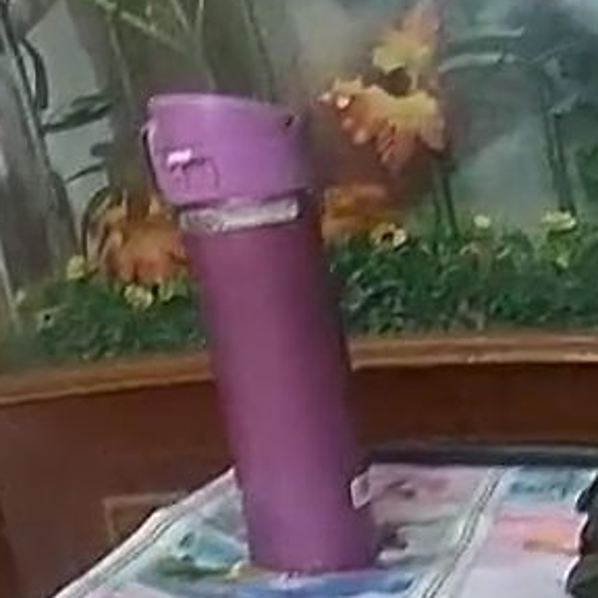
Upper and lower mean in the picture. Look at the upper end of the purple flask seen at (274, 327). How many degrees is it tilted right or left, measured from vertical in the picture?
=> 10 deg left
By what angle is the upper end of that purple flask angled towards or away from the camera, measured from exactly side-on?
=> 7 deg towards
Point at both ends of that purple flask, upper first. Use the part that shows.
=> (224, 86) and (311, 573)
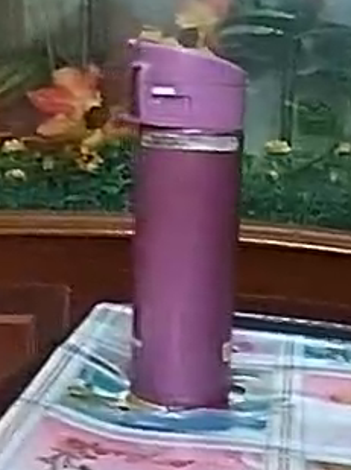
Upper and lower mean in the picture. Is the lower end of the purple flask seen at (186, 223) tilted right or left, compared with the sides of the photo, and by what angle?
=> 2 deg left
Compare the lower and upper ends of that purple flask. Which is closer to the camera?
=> Upper
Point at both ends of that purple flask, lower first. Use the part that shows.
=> (180, 411) and (191, 39)
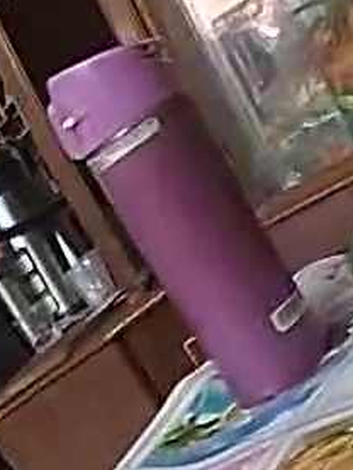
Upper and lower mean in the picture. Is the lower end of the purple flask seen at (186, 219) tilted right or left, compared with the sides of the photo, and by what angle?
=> 31 deg right
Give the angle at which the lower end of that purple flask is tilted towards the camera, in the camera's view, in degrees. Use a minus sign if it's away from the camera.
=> -3
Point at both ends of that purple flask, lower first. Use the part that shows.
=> (293, 388) and (89, 50)
